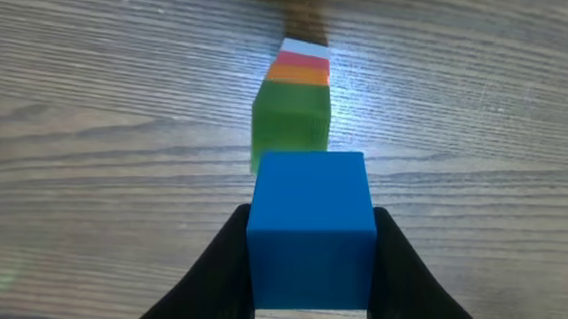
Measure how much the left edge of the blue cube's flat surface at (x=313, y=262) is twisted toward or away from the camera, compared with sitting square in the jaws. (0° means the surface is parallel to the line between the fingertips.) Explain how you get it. Normal (right, down, forward): [-0.07, 0.41, -0.91]
Line between the fingertips: [1.00, 0.03, -0.07]
Result: 0°
